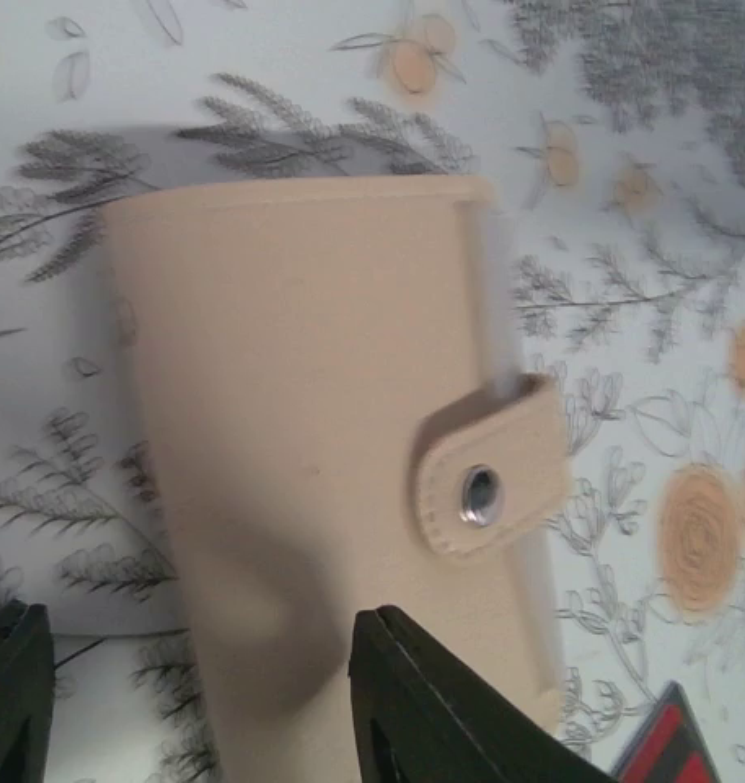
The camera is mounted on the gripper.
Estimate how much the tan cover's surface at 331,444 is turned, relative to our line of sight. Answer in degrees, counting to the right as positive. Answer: 35
